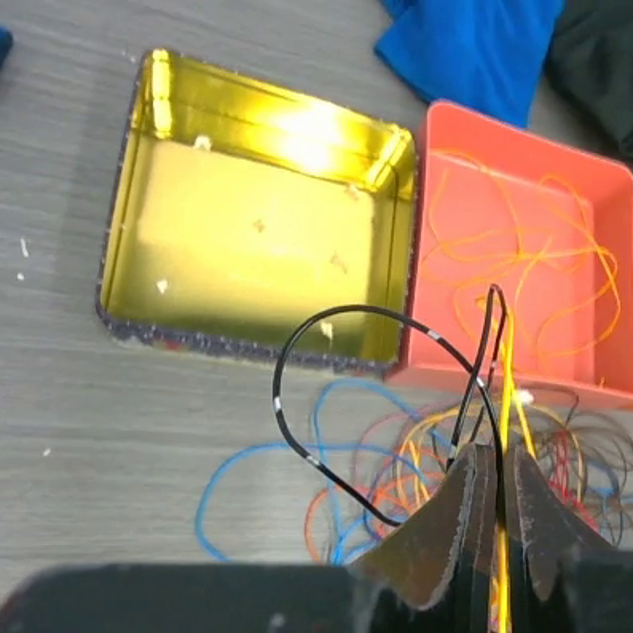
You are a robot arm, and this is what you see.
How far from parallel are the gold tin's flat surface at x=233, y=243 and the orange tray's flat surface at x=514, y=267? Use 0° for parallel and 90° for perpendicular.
2°
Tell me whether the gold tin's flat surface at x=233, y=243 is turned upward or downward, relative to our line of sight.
Up
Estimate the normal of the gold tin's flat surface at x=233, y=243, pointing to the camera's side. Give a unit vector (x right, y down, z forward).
x=0.20, y=-0.29, z=-0.94
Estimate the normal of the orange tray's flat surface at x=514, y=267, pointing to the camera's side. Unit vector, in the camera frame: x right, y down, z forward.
x=0.21, y=-0.26, z=-0.94
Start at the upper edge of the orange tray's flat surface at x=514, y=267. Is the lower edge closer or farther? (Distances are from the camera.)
Closer
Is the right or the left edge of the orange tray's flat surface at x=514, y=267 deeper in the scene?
Right
